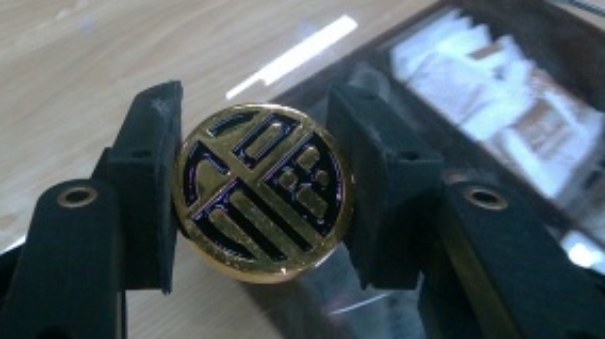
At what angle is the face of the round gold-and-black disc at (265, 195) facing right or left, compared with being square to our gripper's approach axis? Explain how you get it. Normal (right, down, forward): (0.15, -0.30, -0.94)
Fingers: (-0.18, -0.44, 0.88)
Result: Left by 2 degrees.
